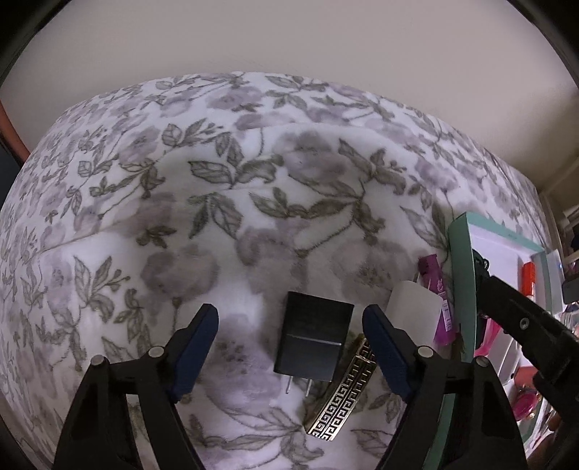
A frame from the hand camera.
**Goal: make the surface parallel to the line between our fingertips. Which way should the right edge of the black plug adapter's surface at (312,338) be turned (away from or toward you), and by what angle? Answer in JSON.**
{"turn": "toward", "degrees": 3}

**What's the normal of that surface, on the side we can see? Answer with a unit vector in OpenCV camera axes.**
(0.06, -0.33, -0.94)

